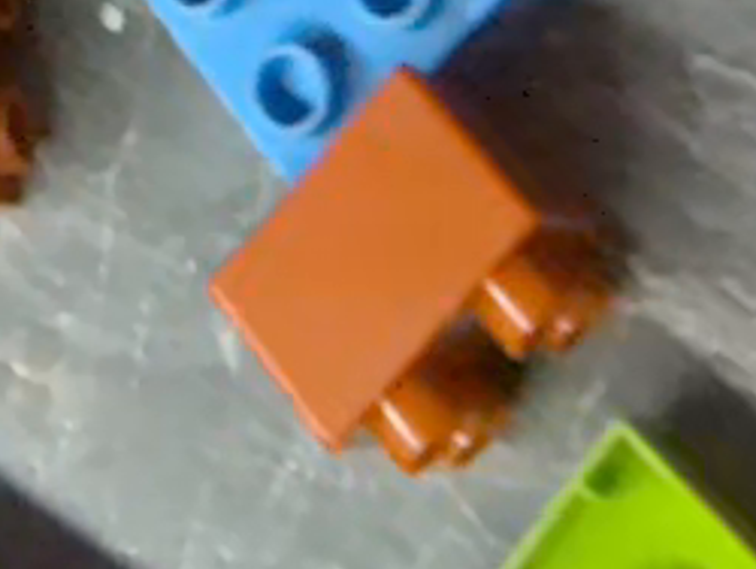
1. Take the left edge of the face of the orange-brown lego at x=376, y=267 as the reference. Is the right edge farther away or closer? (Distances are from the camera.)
closer
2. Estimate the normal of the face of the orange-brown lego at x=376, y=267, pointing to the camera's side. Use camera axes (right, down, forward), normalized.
[-0.32, -0.03, -0.95]
